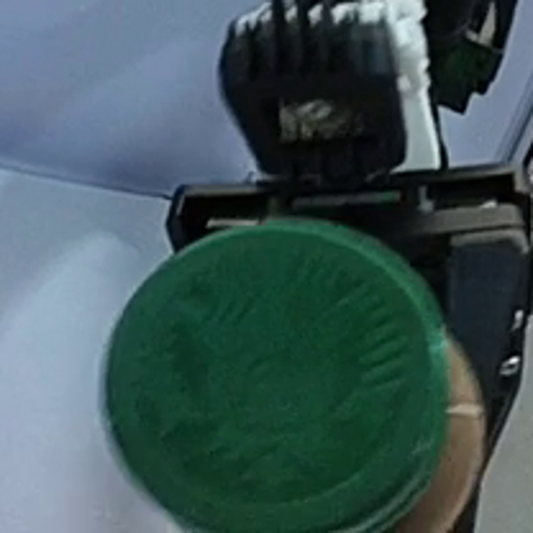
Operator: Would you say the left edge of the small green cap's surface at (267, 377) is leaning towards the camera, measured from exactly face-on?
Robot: No
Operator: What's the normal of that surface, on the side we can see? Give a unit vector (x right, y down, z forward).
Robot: (-0.17, -0.15, -0.97)
